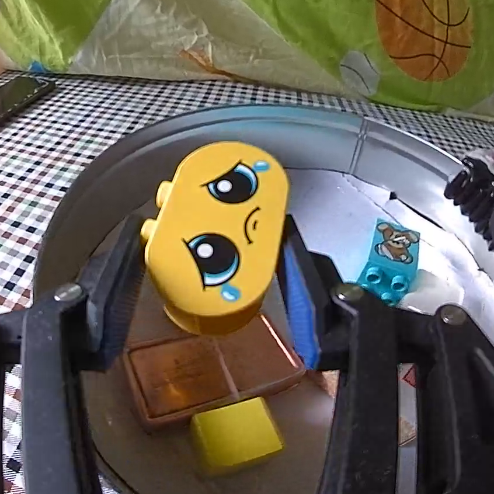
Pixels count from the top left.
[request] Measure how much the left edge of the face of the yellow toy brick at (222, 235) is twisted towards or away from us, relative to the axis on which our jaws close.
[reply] Away by 1°.
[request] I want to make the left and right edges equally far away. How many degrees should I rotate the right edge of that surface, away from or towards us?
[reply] Turn it towards us by 1°.
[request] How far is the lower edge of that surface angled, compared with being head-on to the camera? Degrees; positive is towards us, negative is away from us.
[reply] 24
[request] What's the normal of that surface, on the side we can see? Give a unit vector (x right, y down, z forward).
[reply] (0.08, -0.38, -0.92)
